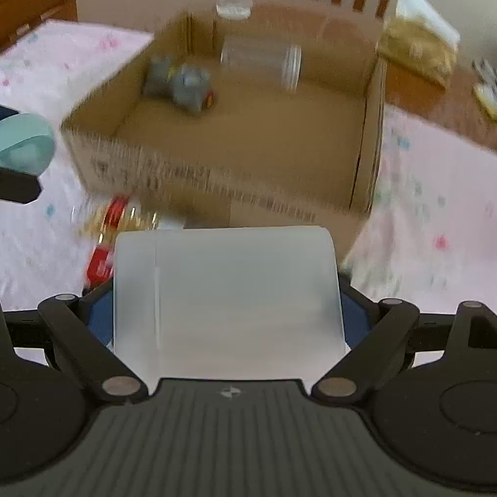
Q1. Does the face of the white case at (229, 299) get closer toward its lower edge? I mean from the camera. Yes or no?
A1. Yes

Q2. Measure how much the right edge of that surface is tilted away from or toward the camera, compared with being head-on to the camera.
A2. 2 deg away

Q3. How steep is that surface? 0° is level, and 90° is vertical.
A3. 12 deg

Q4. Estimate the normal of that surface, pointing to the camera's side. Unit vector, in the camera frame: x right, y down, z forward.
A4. (0.08, -0.28, -0.96)

